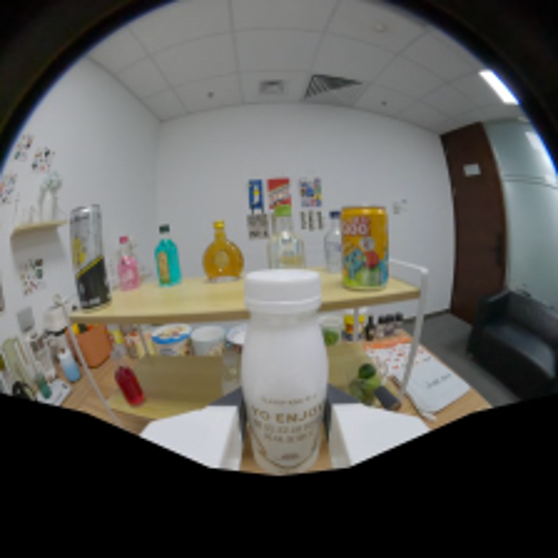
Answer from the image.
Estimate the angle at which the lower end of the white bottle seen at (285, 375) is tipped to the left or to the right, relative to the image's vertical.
3 deg to the right
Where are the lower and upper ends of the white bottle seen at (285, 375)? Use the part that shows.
(290, 474) and (280, 271)
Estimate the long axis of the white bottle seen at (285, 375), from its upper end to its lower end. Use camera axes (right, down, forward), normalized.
(0.05, 1.00, 0.07)
